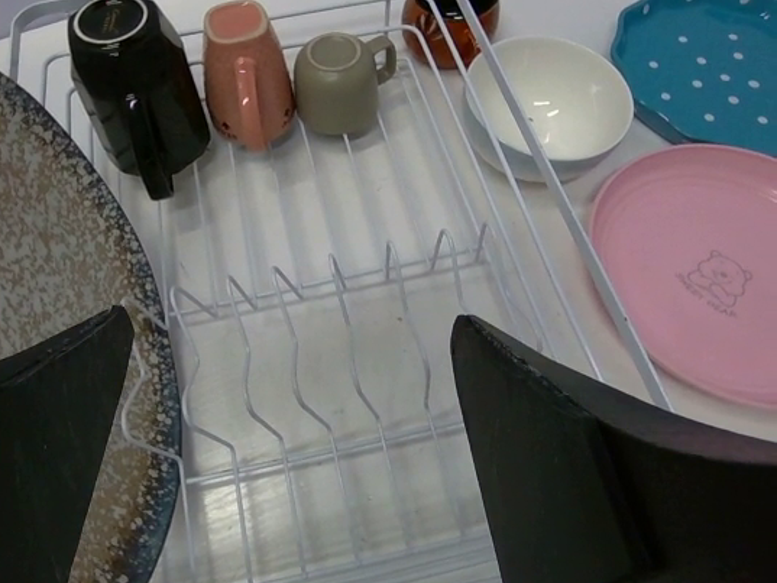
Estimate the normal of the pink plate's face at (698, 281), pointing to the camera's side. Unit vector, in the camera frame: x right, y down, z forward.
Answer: [0.08, -0.40, -0.91]
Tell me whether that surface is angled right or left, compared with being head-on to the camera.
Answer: Right.
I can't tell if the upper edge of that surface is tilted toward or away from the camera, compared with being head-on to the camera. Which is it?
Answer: Away.
